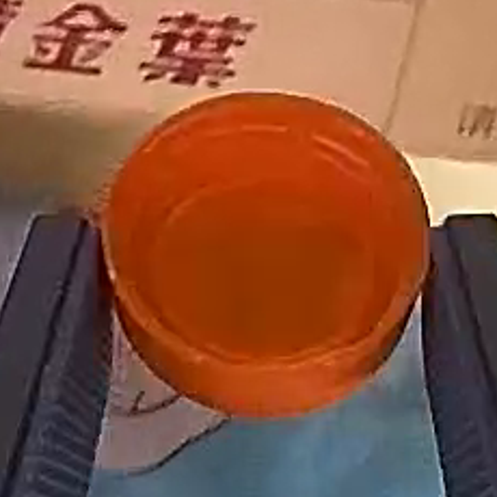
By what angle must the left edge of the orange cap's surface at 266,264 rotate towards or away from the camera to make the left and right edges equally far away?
Turn it towards the camera by 7°
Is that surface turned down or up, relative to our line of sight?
Up
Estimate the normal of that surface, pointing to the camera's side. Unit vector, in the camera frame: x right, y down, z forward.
x=-0.13, y=-0.36, z=-0.92
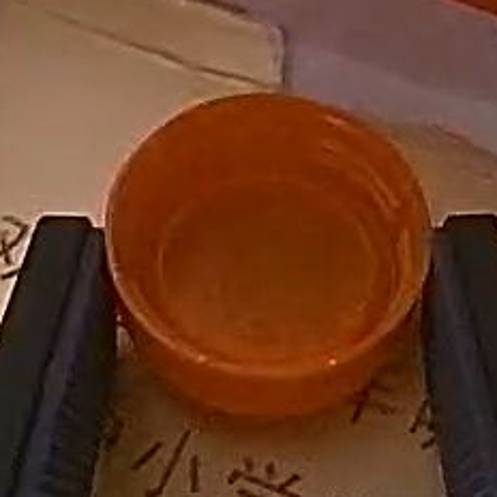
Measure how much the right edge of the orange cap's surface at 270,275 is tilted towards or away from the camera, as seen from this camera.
Towards by 3°
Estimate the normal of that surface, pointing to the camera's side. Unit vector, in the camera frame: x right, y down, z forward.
x=-0.07, y=-0.14, z=-0.99
